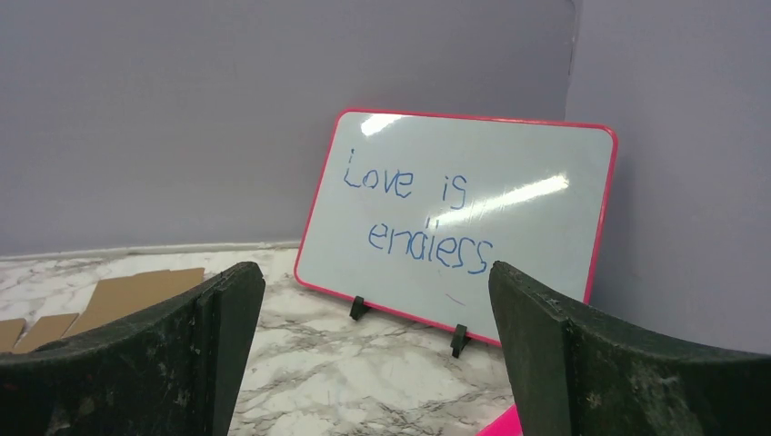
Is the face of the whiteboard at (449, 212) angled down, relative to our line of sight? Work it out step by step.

Normal (right, down, forward): (-0.40, -0.22, -0.89)
Result: no

